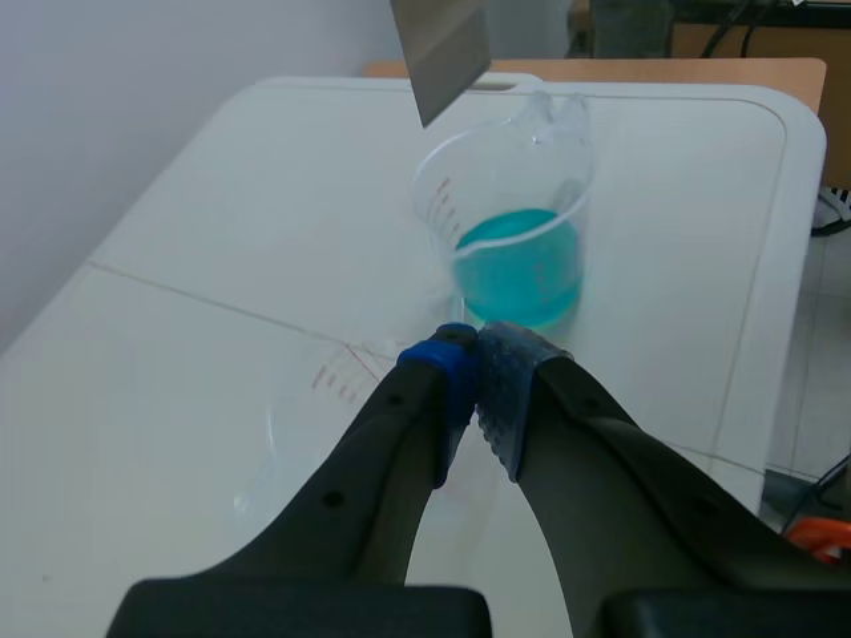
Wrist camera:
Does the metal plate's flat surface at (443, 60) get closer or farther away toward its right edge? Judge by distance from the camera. farther away
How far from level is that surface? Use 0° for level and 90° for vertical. 82°
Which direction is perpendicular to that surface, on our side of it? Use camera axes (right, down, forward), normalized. [0.54, 0.45, -0.70]
